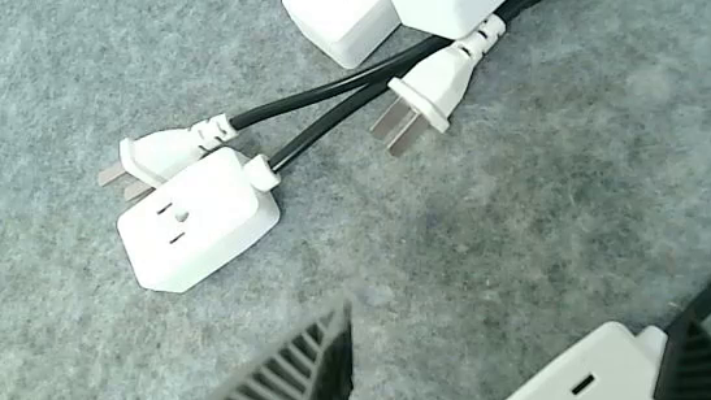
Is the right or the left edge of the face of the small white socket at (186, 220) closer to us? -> right
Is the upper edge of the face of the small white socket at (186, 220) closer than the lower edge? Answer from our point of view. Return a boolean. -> false
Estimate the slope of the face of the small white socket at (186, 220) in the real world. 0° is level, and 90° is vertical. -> 4°
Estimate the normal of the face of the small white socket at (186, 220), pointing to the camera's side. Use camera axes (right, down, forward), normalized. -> [-0.34, -0.23, -0.91]
